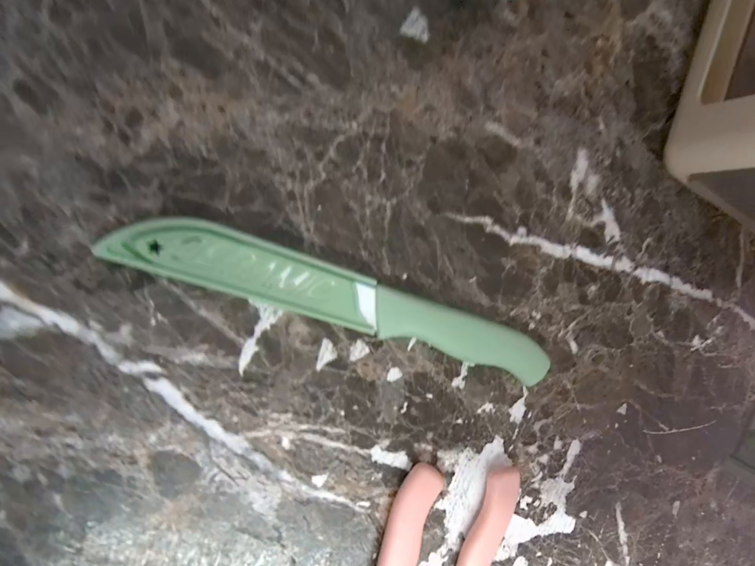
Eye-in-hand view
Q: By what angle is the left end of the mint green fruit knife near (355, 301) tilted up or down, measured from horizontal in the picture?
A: 17° up
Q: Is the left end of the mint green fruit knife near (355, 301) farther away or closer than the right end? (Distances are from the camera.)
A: closer
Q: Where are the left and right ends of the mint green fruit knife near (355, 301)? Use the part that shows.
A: (96, 220) and (549, 363)
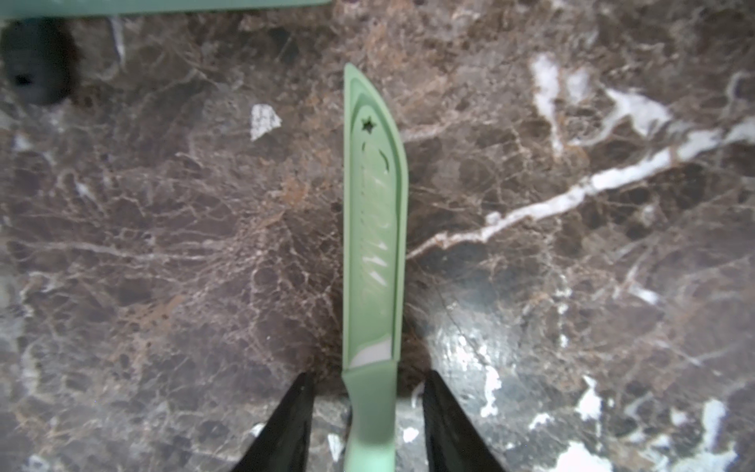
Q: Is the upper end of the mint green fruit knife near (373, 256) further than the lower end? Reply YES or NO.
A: NO
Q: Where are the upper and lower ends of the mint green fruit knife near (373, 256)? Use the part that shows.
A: (371, 63) and (374, 471)
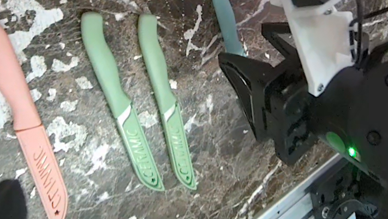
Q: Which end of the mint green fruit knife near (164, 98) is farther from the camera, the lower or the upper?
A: the lower end
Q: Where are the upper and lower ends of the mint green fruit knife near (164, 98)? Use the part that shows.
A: (142, 14) and (189, 191)
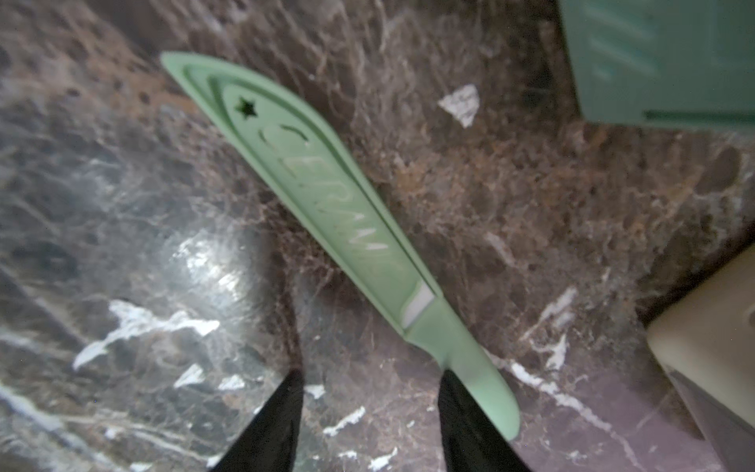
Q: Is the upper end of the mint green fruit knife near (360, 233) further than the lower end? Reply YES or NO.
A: NO
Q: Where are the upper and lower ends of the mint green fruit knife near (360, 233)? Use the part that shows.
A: (190, 28) and (521, 430)
